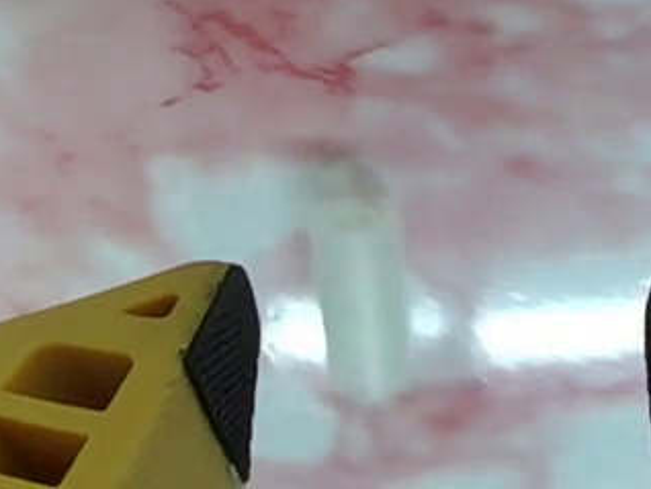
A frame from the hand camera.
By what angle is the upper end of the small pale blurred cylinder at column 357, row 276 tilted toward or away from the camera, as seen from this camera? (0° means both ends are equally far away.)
toward by 32 degrees
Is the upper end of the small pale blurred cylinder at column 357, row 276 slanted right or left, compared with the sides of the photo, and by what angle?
left by 8 degrees
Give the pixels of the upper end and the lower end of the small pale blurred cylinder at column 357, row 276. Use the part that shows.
column 341, row 148 and column 376, row 402
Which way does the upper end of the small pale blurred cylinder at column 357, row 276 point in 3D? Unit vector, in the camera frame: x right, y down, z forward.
[-0.11, -0.87, -0.48]
